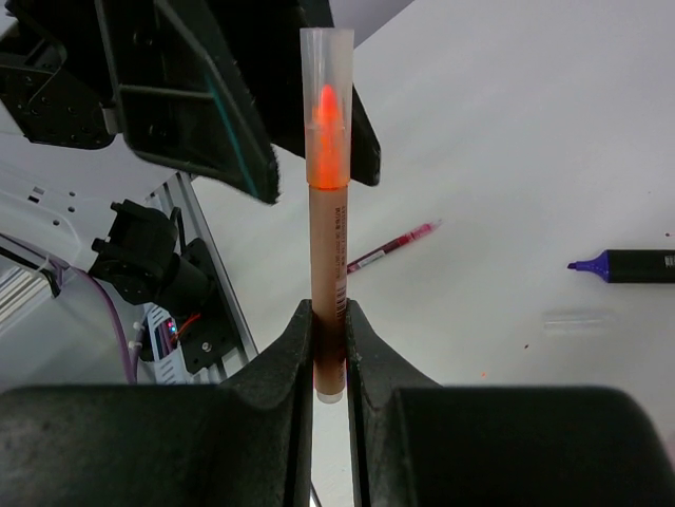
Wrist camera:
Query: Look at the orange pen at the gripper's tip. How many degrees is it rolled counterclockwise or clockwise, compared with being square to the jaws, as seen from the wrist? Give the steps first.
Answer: Ends: upper (x=327, y=29); lower (x=329, y=401)
Axis, lower to upper (right, down, forward): x=0.00, y=-0.92, z=-0.40
Fingers: x=-0.01, y=-0.76, z=0.65
Result: 0°.
